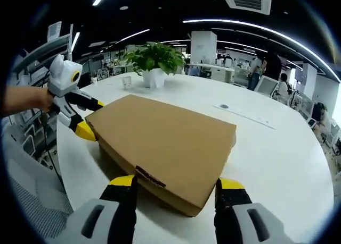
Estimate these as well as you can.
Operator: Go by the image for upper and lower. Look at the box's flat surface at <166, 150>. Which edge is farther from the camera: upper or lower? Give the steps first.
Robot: Normal (right, down, forward): (-0.04, -0.84, -0.55)
Result: The upper edge
